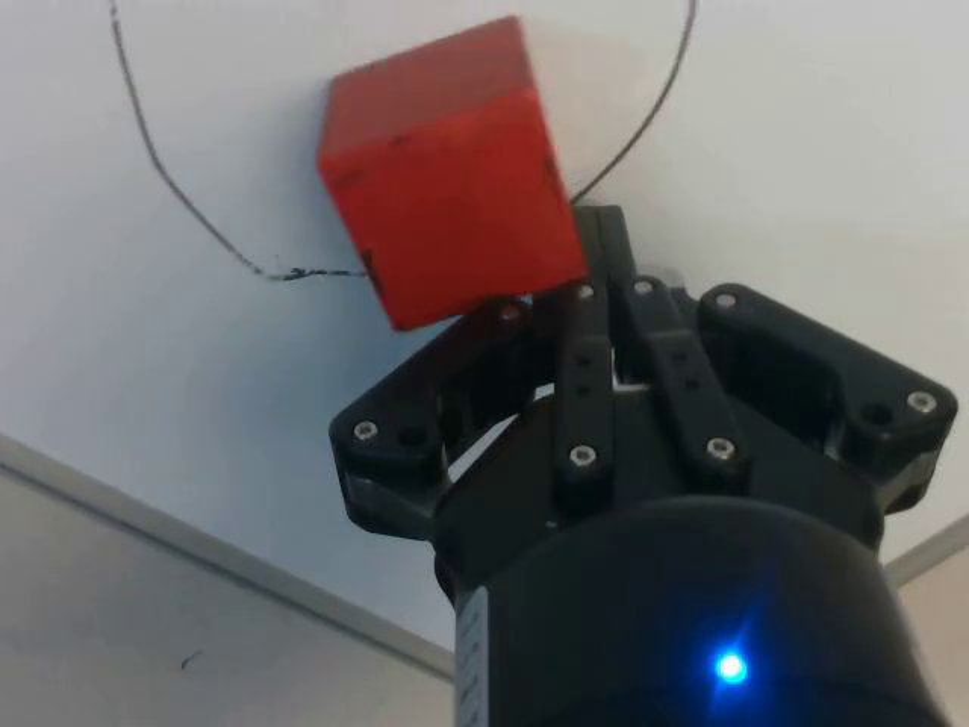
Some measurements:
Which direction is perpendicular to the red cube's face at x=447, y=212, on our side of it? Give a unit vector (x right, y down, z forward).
(-0.04, 0.55, -0.84)
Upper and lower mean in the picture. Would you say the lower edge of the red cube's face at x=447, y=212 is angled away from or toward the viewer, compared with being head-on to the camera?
away from the viewer
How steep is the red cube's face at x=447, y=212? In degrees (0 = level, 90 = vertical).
8°
